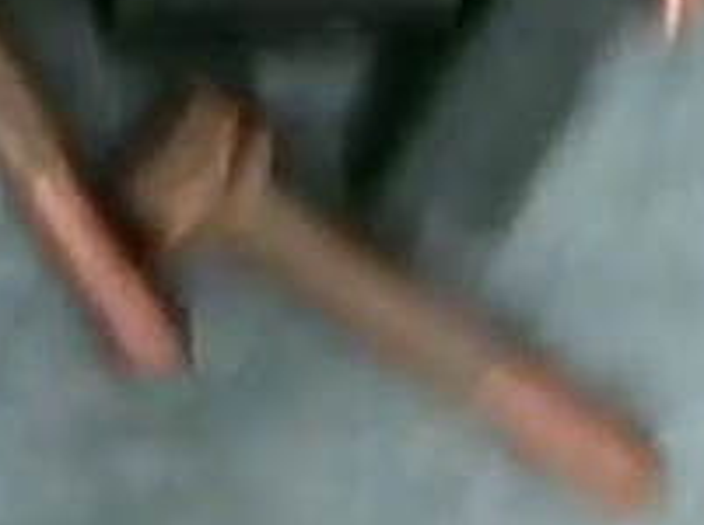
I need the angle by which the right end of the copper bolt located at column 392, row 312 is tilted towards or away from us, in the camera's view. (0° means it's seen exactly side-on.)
Away by 31 degrees
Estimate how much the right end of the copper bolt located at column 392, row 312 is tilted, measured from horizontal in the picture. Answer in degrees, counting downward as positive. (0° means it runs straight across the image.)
35
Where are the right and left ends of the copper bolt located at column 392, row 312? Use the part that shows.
column 658, row 496 and column 151, row 146
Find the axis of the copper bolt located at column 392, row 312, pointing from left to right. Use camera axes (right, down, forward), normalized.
[0.71, 0.52, 0.47]
